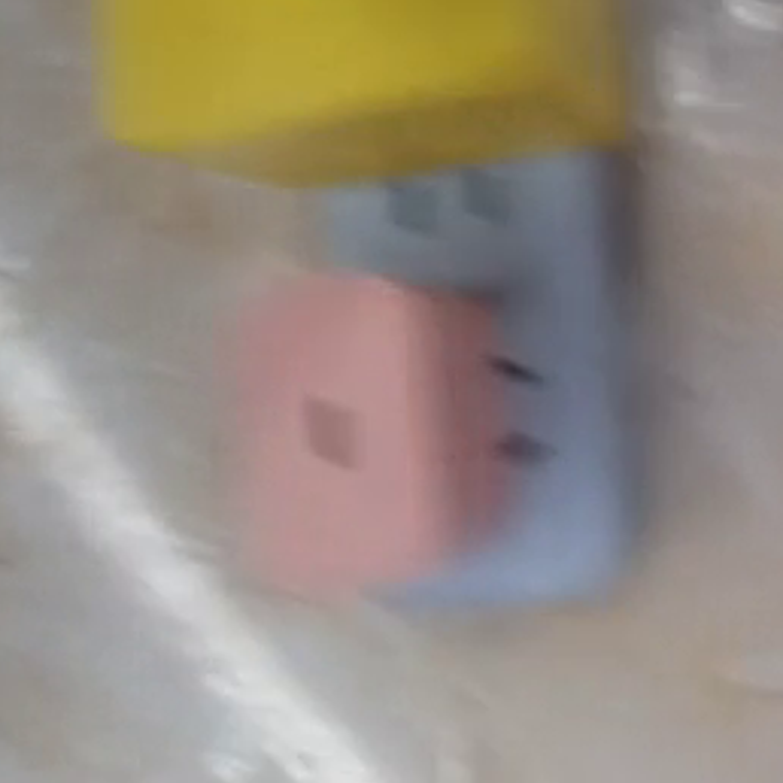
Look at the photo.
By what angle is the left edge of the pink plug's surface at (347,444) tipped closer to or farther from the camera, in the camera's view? 20 degrees farther from the camera
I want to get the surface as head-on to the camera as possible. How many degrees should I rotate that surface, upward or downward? Turn it 2 degrees upward
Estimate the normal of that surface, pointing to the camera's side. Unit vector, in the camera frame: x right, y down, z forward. x=-0.31, y=0.00, z=-0.95
